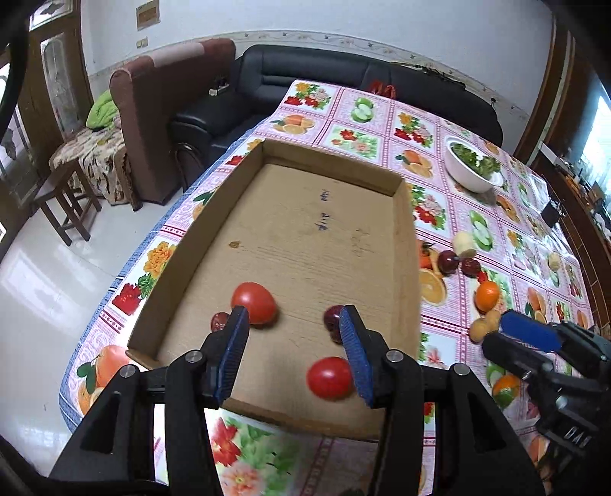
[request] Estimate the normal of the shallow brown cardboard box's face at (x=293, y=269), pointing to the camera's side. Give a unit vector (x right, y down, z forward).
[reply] x=0.13, y=-0.60, z=-0.79
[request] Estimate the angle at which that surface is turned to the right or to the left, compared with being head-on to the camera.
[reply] right by 6°
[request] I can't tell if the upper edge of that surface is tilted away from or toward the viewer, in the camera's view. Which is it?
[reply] away
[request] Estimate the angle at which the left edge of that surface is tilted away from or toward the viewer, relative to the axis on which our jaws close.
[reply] toward by 4°
